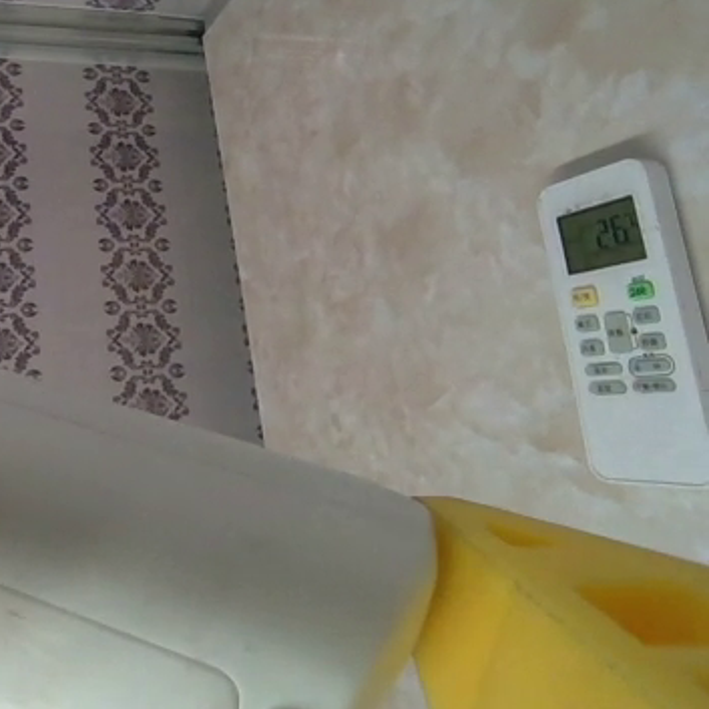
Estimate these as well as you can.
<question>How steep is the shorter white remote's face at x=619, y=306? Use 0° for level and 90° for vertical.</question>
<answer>2 deg</answer>
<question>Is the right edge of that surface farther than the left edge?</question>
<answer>no</answer>
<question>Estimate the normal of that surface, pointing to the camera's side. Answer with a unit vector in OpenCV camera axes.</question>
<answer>x=-0.80, y=0.07, z=-0.59</answer>
